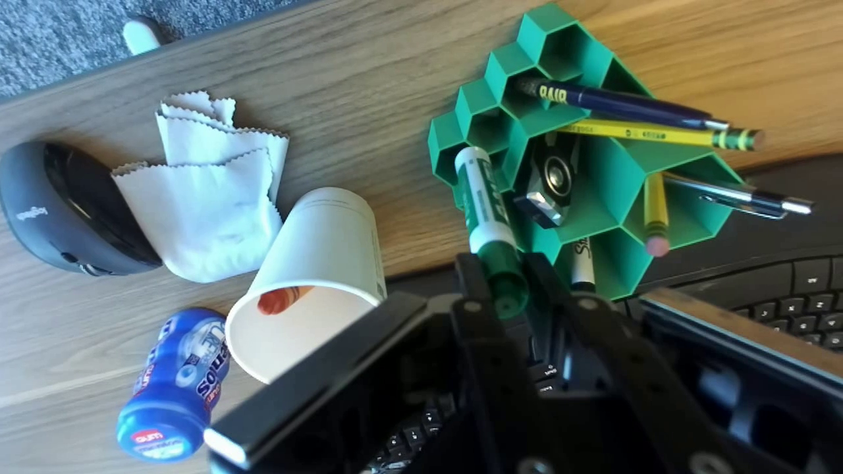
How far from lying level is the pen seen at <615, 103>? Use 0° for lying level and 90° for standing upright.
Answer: 59 degrees
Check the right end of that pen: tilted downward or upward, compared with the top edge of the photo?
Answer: Down
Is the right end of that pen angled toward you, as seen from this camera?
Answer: Yep
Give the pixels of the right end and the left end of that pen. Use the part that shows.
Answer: <728, 129> and <515, 81>
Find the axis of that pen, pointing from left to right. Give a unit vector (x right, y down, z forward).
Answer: [0.53, 0.39, -0.75]
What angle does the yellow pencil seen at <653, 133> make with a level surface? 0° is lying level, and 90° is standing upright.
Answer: 60 degrees
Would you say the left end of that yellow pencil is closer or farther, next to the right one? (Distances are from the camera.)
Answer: Farther
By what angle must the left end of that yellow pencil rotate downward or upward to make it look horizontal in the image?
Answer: Turn it down by 6 degrees
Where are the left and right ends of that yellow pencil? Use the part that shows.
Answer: <559, 123> and <763, 144>
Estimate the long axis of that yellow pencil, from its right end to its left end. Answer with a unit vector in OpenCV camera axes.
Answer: [-0.44, -0.27, 0.86]
